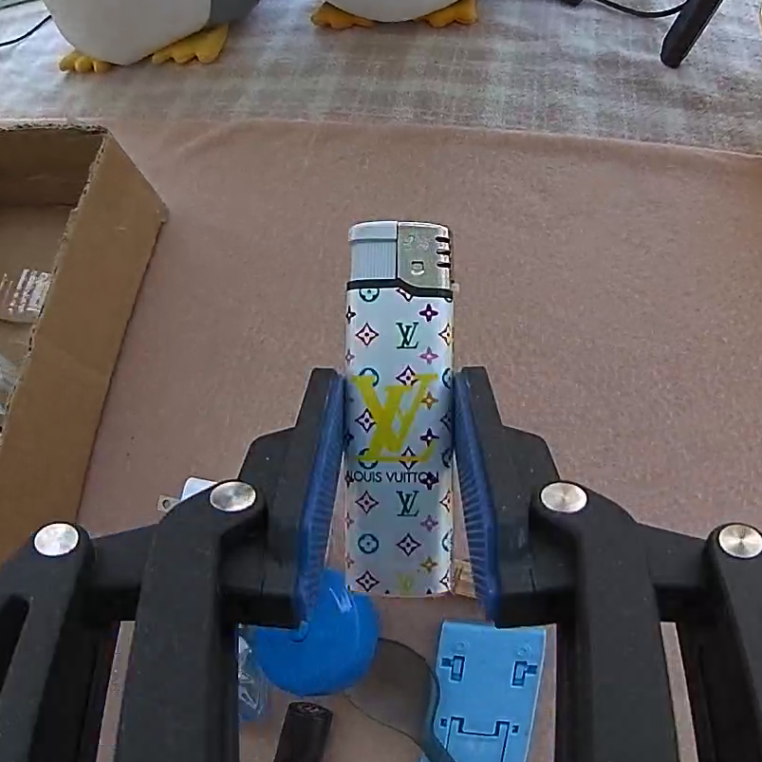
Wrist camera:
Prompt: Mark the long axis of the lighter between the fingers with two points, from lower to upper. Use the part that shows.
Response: (401, 596) and (397, 221)

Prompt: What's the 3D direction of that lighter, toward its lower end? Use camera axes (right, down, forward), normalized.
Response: [0.01, 1.00, 0.04]

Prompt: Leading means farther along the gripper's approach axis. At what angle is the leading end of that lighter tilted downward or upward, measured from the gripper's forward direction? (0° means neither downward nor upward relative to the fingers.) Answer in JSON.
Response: {"direction": "up", "degrees": 63}

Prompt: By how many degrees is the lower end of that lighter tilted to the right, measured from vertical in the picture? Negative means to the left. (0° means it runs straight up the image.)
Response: 1

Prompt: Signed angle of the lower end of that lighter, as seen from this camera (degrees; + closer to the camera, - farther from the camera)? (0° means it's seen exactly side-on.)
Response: -6

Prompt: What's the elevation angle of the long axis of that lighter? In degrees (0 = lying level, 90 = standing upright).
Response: 21 degrees

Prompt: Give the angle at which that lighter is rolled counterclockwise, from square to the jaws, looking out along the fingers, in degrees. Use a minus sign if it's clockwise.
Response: 1

